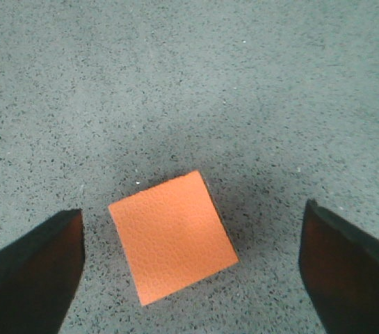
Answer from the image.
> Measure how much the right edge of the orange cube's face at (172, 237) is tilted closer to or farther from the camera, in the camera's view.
farther by 2°
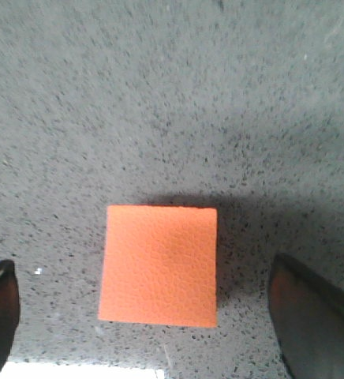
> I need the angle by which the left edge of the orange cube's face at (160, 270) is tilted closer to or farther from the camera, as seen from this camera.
farther by 3°
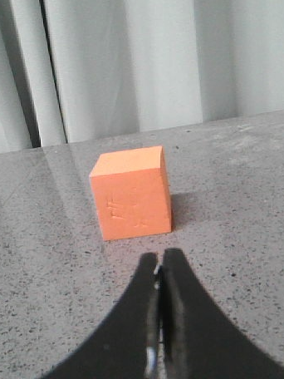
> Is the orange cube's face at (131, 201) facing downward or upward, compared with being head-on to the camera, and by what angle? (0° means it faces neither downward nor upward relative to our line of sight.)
down by 26°
